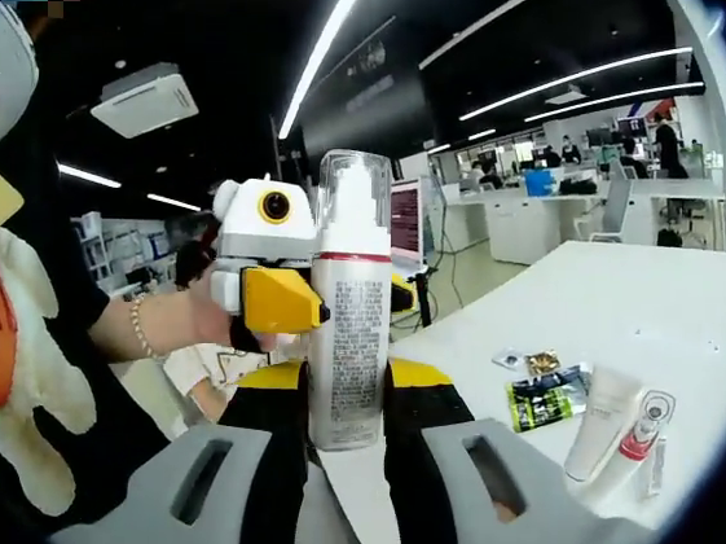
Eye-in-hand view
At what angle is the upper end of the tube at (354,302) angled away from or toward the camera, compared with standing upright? away from the camera by 10 deg
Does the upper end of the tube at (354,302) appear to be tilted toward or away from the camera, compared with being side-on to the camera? toward the camera
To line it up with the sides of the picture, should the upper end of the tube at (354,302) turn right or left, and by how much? turn it left by 2 deg
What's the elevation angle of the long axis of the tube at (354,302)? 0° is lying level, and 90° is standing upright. 71 deg
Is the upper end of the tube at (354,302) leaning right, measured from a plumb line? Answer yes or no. yes
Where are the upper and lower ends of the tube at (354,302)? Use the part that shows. (359,151) and (346,451)
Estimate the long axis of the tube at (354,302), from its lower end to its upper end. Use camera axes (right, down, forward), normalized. (0.04, -1.00, -0.08)
